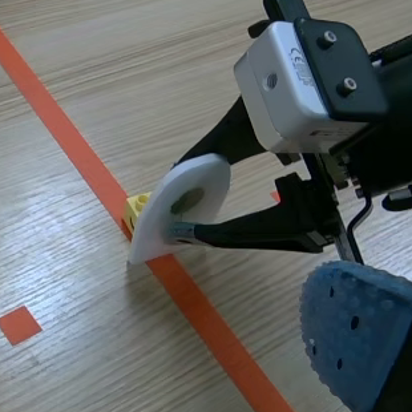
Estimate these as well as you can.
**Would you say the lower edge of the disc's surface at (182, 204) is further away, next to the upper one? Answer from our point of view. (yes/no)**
yes

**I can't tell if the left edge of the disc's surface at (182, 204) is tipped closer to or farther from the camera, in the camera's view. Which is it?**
closer

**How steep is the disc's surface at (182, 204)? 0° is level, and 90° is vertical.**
83°

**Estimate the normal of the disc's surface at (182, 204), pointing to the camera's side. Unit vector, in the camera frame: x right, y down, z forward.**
[0.48, 0.69, -0.55]

